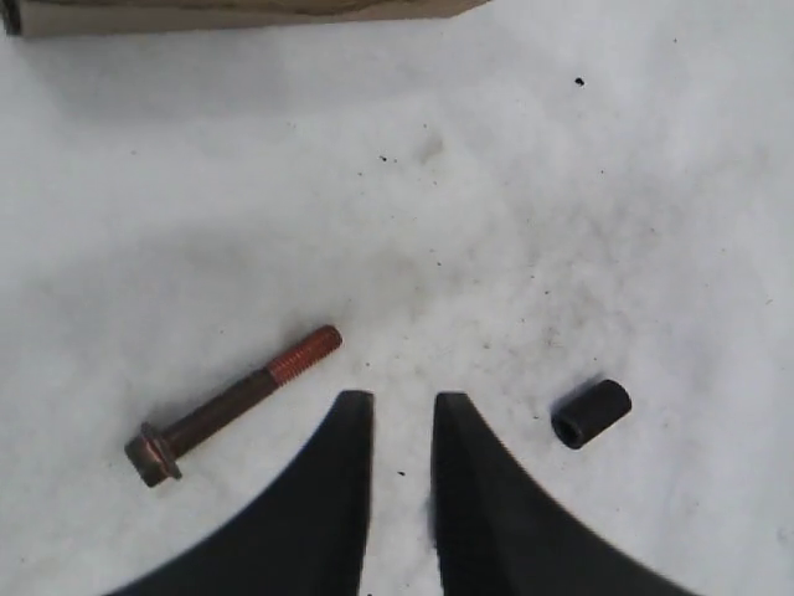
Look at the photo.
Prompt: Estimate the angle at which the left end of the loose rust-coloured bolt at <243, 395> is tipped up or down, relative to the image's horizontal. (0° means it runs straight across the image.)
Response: 34 deg down

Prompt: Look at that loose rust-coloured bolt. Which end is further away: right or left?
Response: The right end

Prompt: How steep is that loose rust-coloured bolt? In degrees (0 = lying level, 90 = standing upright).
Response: 9 deg

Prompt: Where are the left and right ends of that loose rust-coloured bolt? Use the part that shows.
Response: <135, 468> and <338, 331>

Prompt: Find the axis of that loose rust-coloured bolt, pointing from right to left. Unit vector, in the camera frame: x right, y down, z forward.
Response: x=-0.71, y=0.48, z=-0.52

